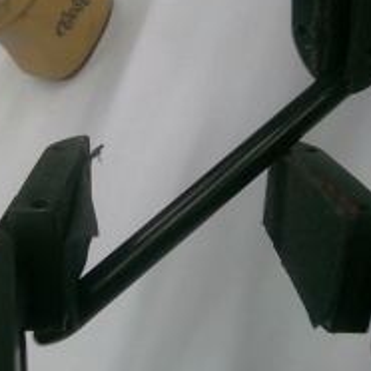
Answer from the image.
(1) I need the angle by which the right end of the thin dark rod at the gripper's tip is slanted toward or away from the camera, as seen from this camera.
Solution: away from the camera by 2 degrees
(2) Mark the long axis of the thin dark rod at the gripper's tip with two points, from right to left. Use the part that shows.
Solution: <341, 80> and <71, 313>
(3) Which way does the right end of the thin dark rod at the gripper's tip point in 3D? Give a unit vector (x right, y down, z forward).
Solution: (0.75, -0.66, 0.02)
